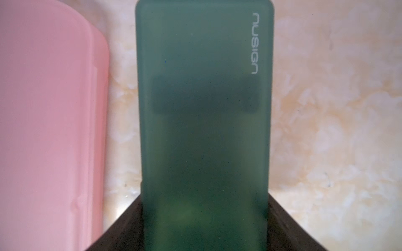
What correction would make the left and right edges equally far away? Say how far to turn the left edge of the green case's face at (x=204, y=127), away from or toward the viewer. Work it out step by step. Normal (right, down, forward): [-0.01, 0.09, -1.00]
Result: Turn it 1° away from the viewer
